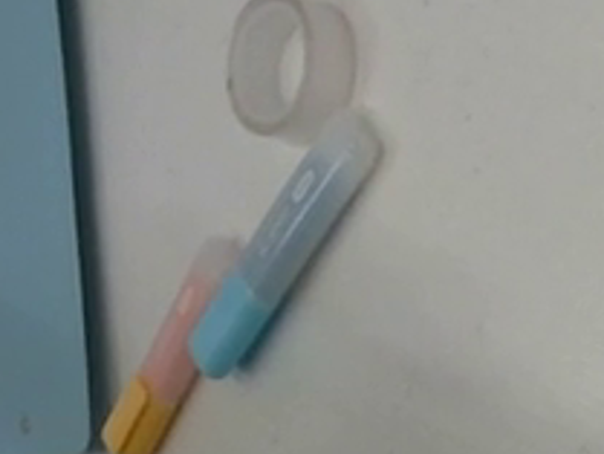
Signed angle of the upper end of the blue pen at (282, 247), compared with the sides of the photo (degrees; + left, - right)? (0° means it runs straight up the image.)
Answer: -34
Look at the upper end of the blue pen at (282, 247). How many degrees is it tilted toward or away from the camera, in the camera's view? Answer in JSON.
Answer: {"direction": "toward", "degrees": 29}
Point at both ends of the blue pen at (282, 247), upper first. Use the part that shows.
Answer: (367, 120) and (199, 371)
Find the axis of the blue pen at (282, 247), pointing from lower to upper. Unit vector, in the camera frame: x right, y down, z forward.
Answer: (0.51, -0.73, -0.46)
